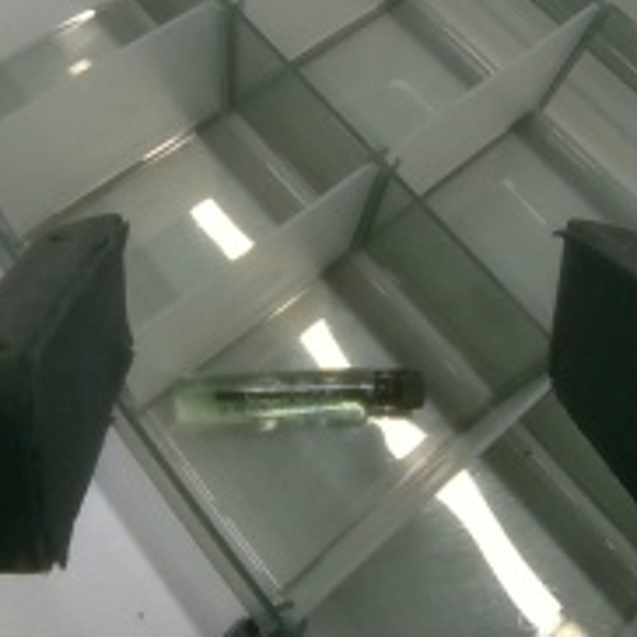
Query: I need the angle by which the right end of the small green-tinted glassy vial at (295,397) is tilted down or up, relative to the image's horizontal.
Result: up by 3°
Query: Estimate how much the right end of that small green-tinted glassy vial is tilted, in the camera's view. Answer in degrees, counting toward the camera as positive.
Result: -4
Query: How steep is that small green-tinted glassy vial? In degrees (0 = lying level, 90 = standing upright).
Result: 0°
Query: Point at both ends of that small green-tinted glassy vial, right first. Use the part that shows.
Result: (425,390) and (165,404)
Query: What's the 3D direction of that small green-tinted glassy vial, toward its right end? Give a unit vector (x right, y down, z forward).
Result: [0.99, -0.05, 0.11]
